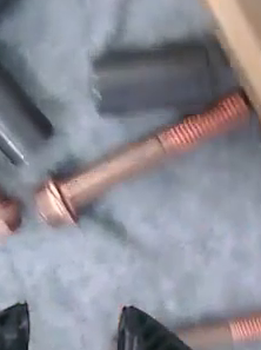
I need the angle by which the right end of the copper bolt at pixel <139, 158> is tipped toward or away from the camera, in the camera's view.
toward the camera by 4°
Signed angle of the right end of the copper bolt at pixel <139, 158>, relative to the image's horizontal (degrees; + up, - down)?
27
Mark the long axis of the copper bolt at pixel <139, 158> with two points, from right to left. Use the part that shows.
<248, 103> and <37, 209>
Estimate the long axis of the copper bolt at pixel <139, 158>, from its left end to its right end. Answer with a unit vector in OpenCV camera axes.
(0.89, -0.44, -0.09)
